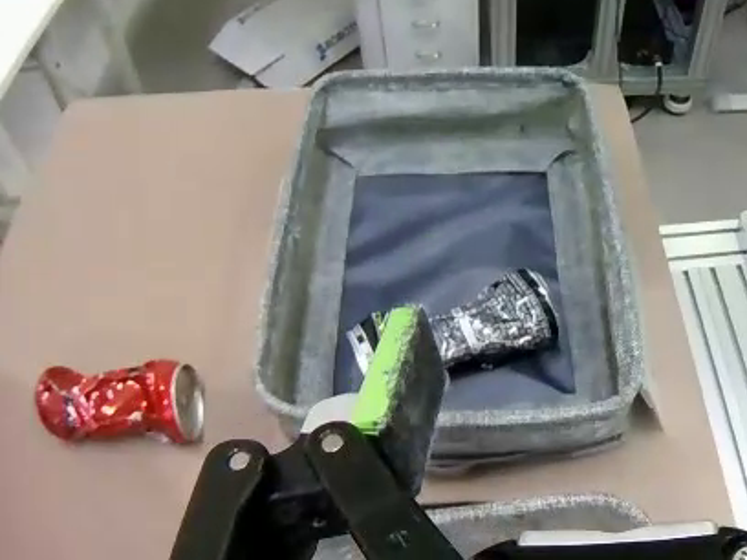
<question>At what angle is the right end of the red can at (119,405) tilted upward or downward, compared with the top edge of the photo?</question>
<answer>2° upward</answer>
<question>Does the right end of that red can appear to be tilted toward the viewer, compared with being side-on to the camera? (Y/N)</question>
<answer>Y</answer>
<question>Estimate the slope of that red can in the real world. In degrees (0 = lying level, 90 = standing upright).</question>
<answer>2°</answer>
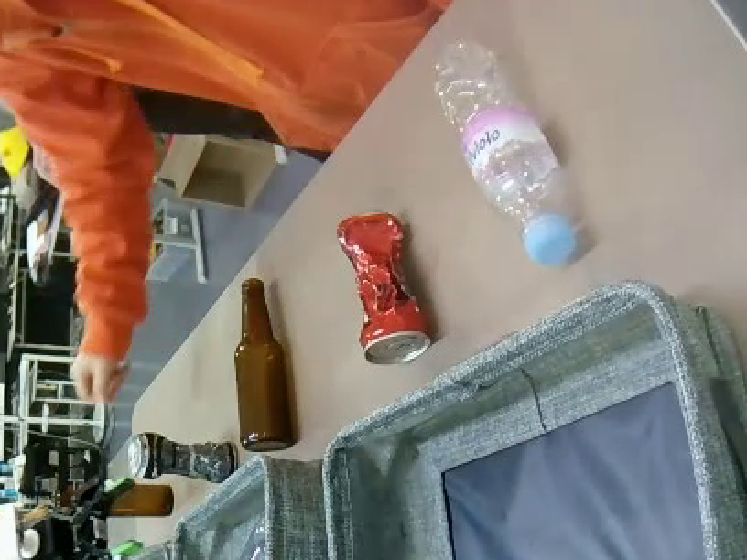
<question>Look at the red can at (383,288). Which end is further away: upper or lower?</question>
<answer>the upper end</answer>
